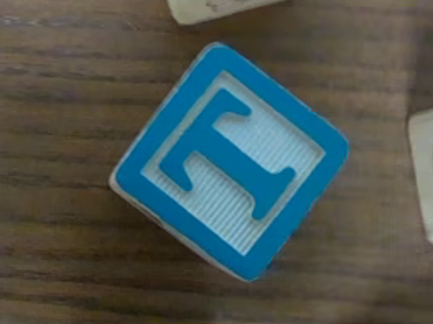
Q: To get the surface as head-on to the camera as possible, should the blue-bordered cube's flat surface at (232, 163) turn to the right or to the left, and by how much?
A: Turn it 14° left
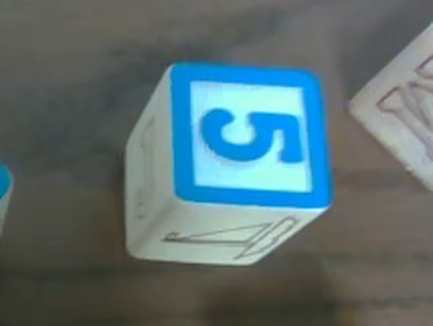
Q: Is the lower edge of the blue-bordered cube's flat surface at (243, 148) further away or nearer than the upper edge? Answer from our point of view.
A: Nearer
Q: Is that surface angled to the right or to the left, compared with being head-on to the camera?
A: Right
